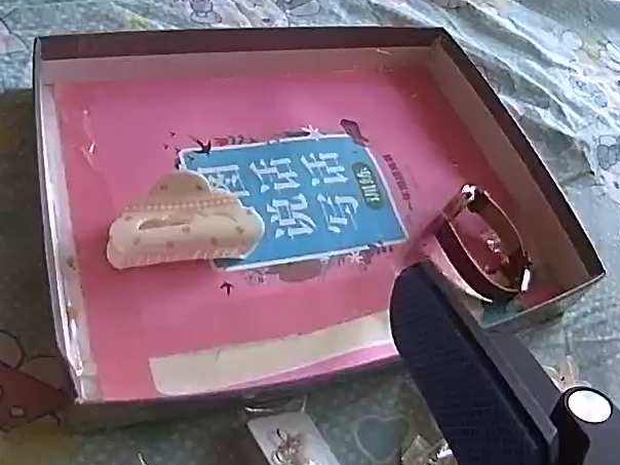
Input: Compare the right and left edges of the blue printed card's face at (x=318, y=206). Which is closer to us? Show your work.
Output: Normal (right, down, forward): (0.31, -0.51, -0.80)
Result: Left
